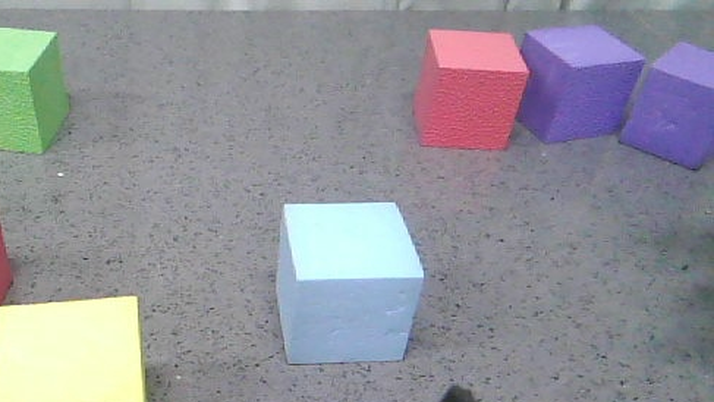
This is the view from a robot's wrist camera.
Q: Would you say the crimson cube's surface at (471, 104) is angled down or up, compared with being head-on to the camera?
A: down
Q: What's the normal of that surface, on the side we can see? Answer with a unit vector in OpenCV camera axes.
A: (0.02, 0.58, -0.81)
